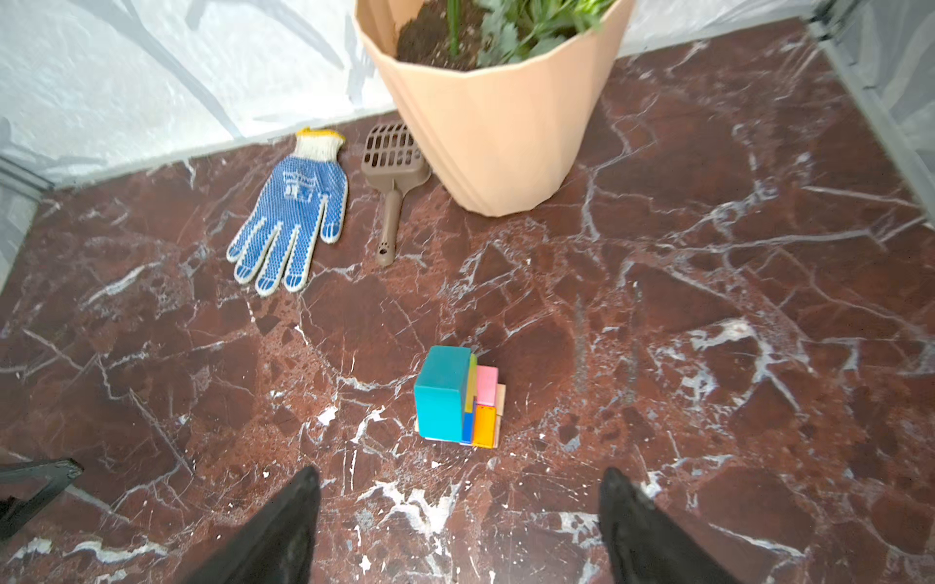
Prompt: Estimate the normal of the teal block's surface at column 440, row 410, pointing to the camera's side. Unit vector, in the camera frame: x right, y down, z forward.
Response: [-0.17, 0.45, -0.87]

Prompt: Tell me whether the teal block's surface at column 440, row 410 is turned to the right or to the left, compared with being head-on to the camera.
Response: To the left.

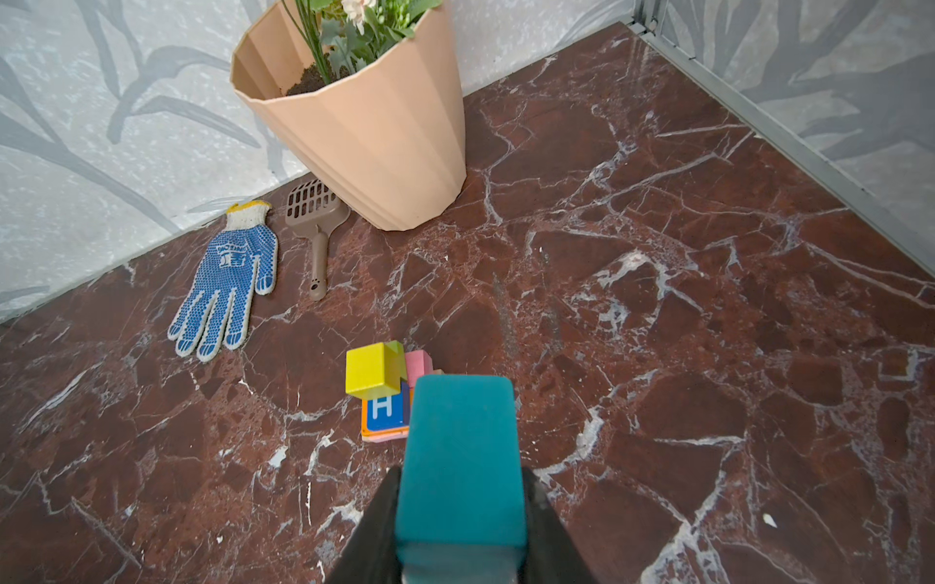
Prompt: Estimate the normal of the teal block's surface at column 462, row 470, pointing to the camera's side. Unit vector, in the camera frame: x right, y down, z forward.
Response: [0.04, -0.76, -0.65]

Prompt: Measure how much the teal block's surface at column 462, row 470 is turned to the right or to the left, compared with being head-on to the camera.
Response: 2 degrees to the right.

